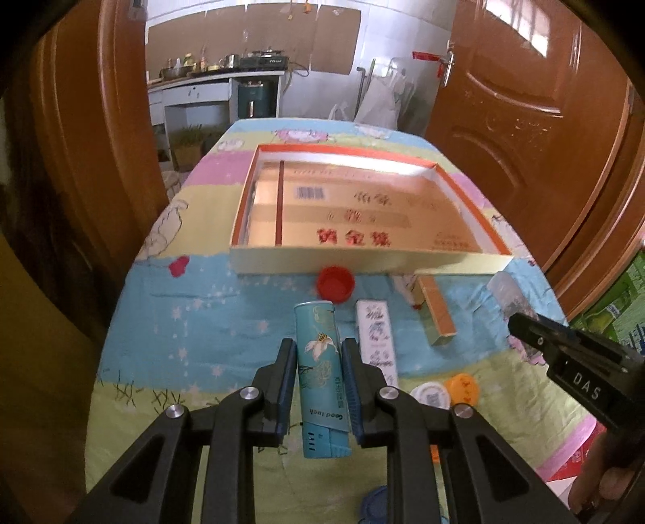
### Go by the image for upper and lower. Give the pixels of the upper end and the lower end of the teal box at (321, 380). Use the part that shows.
(313, 301) and (329, 458)

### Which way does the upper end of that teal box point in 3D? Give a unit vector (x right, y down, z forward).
[-0.10, -0.78, 0.62]

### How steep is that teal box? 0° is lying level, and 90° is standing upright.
4°

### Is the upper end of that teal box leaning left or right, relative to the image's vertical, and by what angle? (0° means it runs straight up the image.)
left by 6°

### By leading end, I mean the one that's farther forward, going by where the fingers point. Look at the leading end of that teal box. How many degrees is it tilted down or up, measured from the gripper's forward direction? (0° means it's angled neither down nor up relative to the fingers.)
up by 41°

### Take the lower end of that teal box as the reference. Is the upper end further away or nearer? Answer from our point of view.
further away

